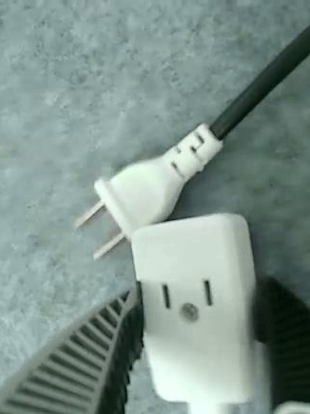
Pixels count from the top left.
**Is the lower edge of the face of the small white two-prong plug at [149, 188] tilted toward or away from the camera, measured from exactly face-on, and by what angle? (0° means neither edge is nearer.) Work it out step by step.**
Normal (right, down, forward): (-0.24, 0.00, -0.97)
Result: toward the camera by 3°

